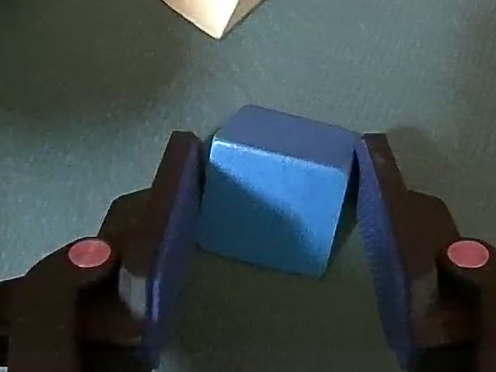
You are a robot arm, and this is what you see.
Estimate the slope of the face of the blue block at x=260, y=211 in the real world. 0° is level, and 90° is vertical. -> 43°
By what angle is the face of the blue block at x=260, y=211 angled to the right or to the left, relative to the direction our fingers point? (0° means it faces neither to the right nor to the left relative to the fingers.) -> 9° to the left
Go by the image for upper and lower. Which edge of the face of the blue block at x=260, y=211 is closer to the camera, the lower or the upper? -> The upper edge
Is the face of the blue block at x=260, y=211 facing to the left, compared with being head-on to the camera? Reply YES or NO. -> YES
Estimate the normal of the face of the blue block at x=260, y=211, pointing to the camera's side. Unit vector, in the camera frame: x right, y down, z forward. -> [-0.19, 0.35, -0.92]
